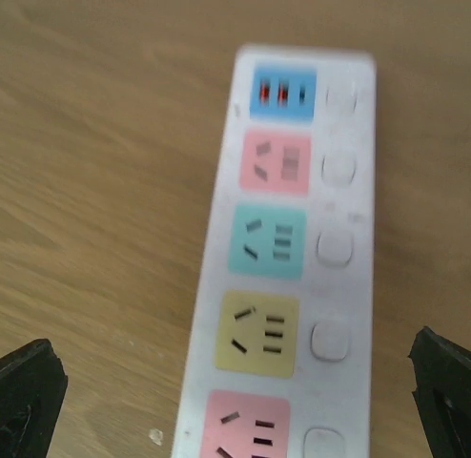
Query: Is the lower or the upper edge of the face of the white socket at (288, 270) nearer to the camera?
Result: the lower edge
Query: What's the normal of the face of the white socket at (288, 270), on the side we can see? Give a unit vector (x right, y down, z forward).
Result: x=-0.02, y=-0.33, z=-0.94
